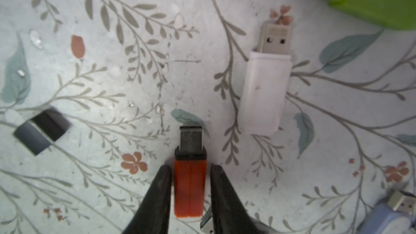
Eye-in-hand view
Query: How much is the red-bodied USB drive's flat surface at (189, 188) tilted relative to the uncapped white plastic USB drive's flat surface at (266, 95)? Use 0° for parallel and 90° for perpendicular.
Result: 1°.
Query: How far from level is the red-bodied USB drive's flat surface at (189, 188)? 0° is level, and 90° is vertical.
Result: 2°.
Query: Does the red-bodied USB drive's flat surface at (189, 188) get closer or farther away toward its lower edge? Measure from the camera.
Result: Farther away.
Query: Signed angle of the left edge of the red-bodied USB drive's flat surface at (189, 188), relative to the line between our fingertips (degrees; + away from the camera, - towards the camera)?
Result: -4
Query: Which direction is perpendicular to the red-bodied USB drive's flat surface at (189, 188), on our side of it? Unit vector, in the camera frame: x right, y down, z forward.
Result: [0.16, 0.44, -0.88]
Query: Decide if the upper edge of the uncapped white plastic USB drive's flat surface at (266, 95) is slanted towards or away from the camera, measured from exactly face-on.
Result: Towards the camera.
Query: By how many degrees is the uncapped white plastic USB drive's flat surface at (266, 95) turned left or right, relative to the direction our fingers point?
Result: 5° right.
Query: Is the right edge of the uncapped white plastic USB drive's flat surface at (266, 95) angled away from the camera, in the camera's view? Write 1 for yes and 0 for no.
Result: 1
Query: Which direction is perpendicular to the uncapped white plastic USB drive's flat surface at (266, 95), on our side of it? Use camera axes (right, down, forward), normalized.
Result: [0.17, 0.45, -0.88]
